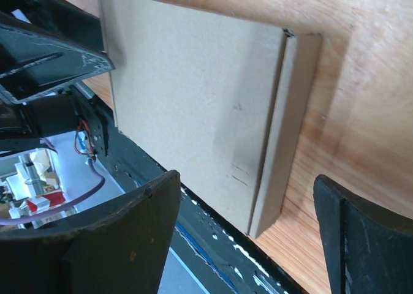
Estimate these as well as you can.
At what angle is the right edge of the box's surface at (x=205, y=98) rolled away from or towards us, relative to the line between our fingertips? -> 40 degrees towards us
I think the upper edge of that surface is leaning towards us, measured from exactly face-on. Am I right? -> yes
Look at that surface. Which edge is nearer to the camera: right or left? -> the right edge
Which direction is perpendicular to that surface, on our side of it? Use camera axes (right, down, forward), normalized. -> [-0.77, 0.29, -0.57]
